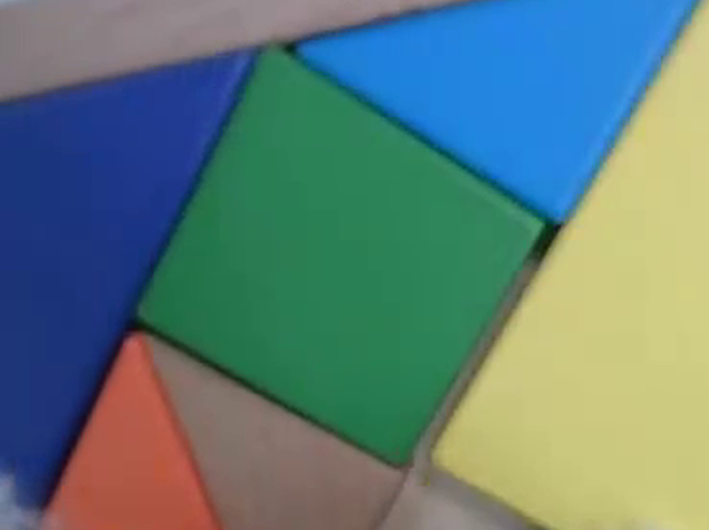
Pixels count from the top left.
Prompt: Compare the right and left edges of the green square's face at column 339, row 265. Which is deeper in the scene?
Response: left

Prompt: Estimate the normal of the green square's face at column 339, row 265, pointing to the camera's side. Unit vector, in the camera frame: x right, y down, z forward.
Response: (-0.23, 0.11, -0.97)

